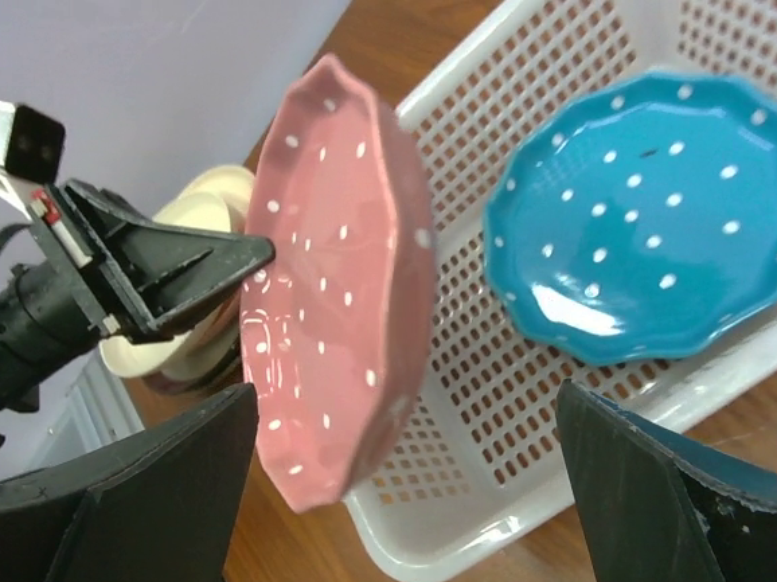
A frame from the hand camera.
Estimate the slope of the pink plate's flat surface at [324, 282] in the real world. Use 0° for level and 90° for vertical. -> 28°
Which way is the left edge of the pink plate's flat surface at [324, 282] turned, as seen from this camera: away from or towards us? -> away from us
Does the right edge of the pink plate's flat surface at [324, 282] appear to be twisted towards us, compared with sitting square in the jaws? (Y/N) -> Y
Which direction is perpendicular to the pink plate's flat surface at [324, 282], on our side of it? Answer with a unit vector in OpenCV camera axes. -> [-0.88, -0.07, -0.47]
